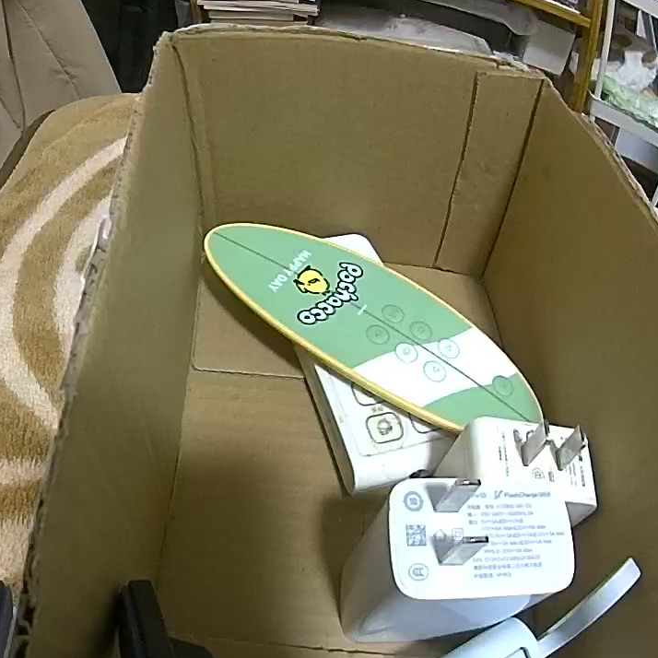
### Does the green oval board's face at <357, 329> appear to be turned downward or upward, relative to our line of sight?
Up

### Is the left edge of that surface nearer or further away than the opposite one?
Nearer

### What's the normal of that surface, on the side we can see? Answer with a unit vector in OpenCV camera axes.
x=0.10, y=-0.63, z=-0.77

